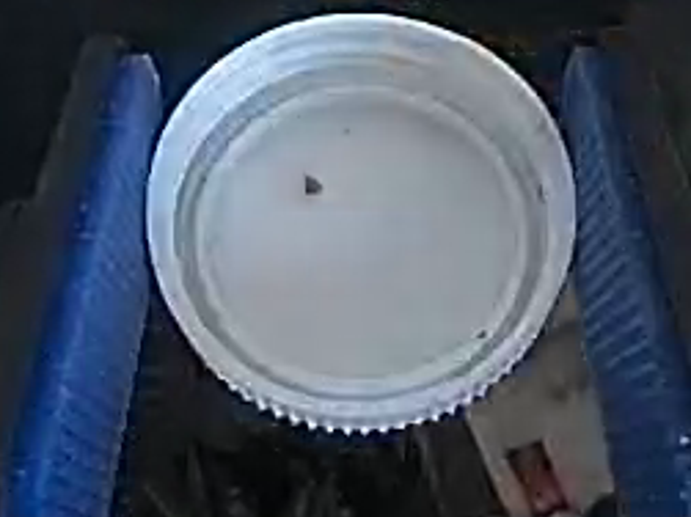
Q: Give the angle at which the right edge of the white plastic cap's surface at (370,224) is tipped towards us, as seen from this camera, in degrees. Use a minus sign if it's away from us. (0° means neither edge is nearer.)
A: 5
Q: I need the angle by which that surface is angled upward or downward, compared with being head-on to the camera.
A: 21° upward
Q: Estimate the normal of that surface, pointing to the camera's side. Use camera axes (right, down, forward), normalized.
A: (-0.09, -0.33, -0.94)
